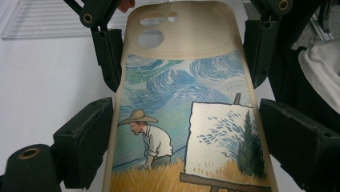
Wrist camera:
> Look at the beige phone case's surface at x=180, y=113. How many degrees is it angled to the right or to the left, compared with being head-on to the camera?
to the right by 3 degrees
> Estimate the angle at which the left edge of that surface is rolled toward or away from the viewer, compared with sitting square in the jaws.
0 degrees
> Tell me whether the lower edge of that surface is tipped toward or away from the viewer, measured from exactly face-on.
toward the viewer
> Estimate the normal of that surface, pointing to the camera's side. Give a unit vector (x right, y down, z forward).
(-0.01, -0.47, -0.88)
